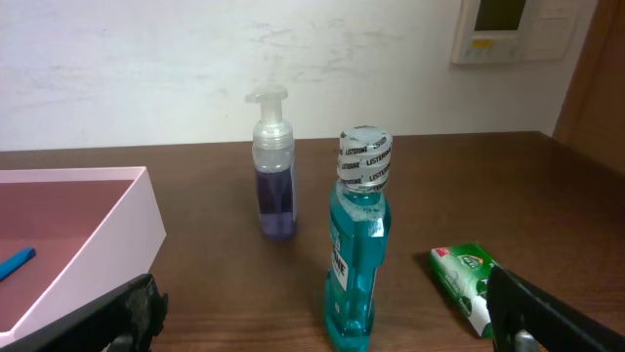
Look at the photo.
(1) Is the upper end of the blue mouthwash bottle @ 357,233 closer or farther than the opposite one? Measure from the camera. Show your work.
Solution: Ends: upper 370,126; lower 343,351
Axis, lower to upper (right, down, forward): (0.04, -0.90, -0.44)
Result: Closer
